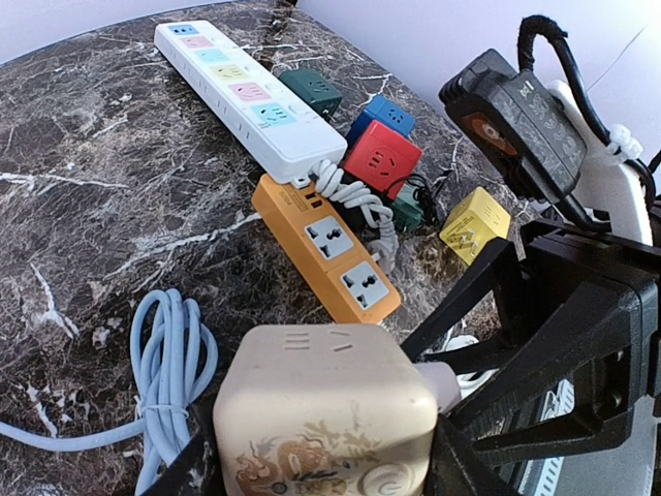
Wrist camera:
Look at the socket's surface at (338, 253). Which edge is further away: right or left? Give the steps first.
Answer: Normal (right, down, forward): (0.39, -0.48, -0.79)
Result: Right
